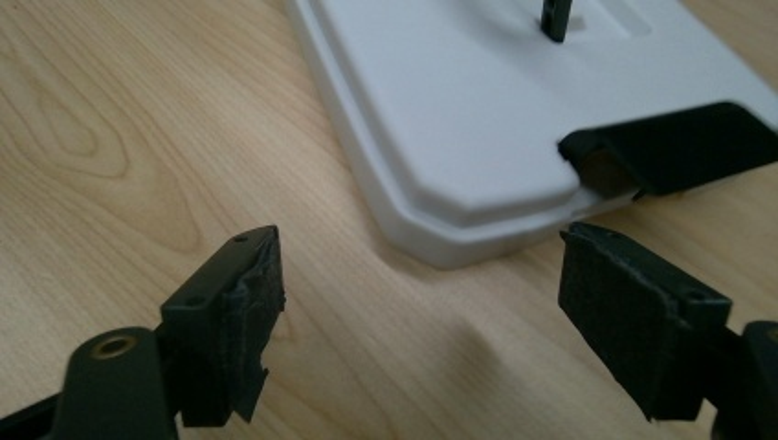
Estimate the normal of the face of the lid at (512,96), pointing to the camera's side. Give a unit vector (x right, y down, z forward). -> [0.17, -0.49, -0.86]
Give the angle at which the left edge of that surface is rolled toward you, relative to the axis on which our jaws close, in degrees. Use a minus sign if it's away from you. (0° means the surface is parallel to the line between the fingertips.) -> 9
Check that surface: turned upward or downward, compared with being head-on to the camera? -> up
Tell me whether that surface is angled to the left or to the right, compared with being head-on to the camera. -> right
